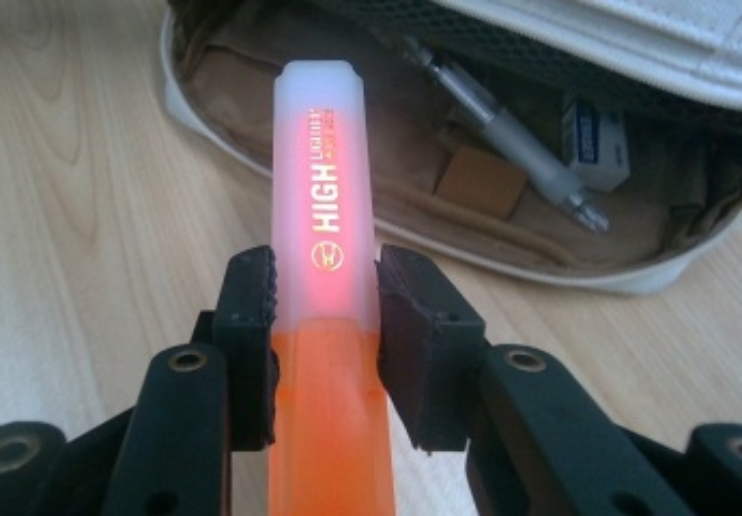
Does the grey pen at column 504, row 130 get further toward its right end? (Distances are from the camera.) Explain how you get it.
Ends: right column 605, row 230; left column 408, row 36
Axis, left to right (right, down, forward): x=0.56, y=0.78, z=-0.29
Result: No
